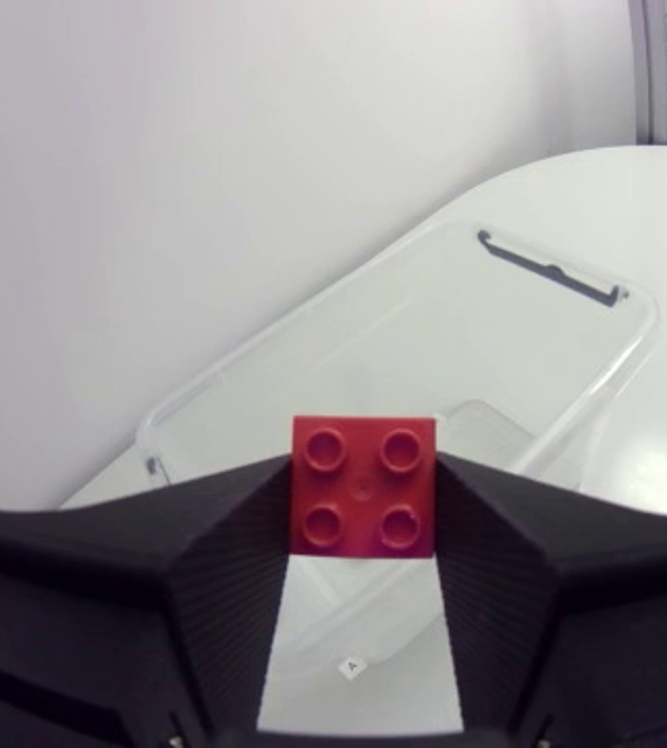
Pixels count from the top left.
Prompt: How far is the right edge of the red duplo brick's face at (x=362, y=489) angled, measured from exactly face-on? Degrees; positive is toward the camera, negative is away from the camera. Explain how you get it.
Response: Normal (right, down, forward): (-0.12, -0.19, -0.98)
Result: 3

